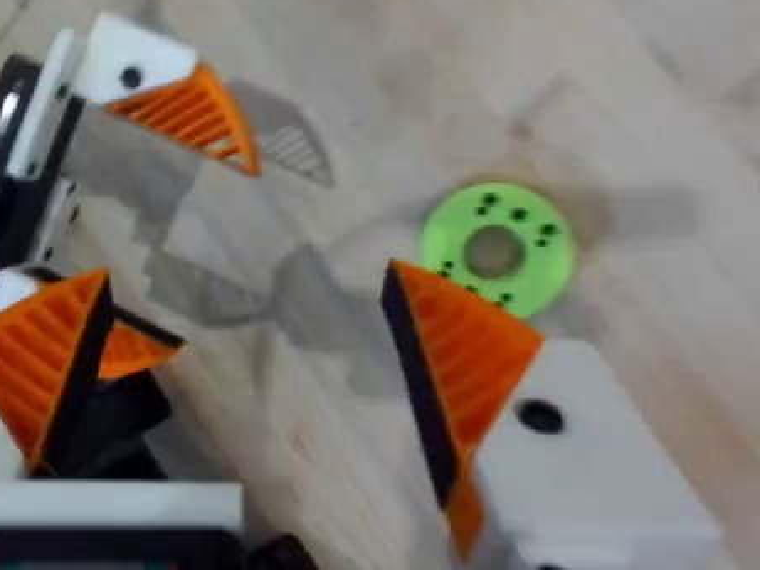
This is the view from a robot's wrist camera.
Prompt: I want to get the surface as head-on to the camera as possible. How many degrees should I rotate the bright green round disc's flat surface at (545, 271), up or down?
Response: turn it 6° up

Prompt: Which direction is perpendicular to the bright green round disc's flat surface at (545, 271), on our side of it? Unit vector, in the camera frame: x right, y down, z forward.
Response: (-0.07, 0.13, -0.99)

